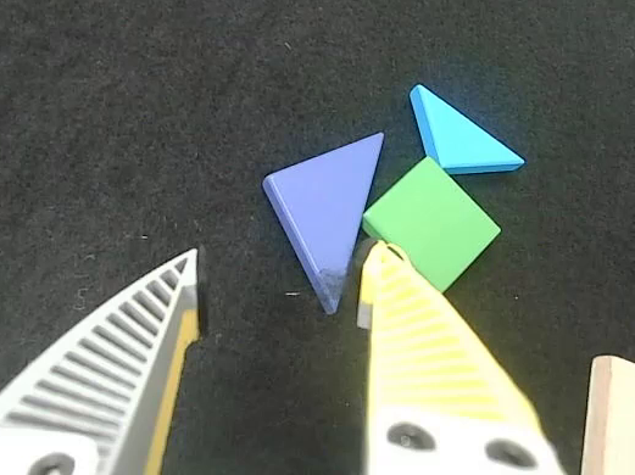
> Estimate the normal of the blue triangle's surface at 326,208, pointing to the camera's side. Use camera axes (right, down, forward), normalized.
[0.30, -0.23, -0.93]
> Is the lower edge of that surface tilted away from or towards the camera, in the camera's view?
Towards
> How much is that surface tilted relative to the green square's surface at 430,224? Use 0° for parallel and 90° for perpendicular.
1°
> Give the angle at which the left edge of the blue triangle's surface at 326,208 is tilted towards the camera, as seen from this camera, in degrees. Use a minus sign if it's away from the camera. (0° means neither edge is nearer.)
19
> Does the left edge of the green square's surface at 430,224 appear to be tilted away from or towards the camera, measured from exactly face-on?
Towards
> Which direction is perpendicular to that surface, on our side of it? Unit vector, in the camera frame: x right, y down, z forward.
[0.31, -0.24, -0.92]
